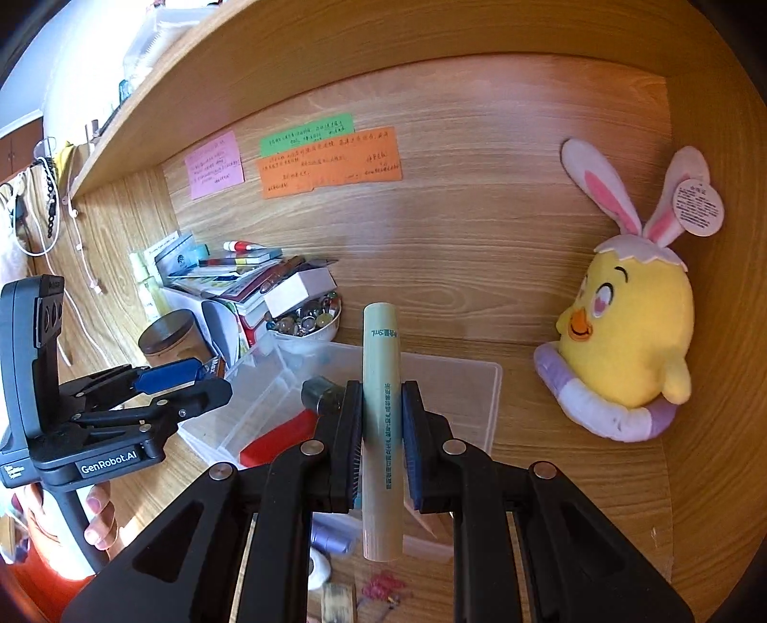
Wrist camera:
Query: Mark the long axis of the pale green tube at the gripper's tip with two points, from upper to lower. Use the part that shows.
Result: x=379, y=302 and x=384, y=561
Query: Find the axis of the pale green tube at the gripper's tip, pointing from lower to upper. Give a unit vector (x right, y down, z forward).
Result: [-0.02, -0.91, 0.41]
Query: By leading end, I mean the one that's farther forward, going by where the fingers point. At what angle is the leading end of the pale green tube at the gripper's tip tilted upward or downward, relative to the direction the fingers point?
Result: 52° upward.
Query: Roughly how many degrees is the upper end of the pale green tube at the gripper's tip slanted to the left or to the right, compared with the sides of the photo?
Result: 1° to the left.
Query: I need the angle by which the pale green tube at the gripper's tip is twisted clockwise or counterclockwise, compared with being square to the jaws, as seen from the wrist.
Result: 1° counterclockwise.
